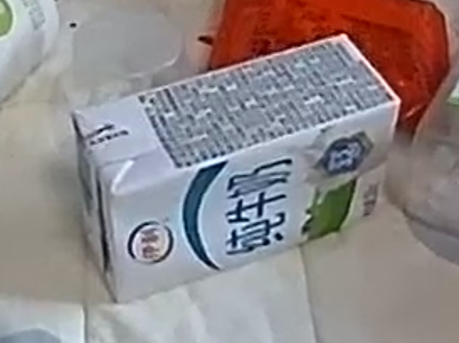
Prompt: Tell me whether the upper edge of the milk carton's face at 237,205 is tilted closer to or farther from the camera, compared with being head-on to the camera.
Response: Closer to the camera

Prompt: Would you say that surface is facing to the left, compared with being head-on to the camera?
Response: No

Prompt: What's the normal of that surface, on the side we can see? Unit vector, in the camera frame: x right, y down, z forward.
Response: (0.41, 0.67, -0.62)

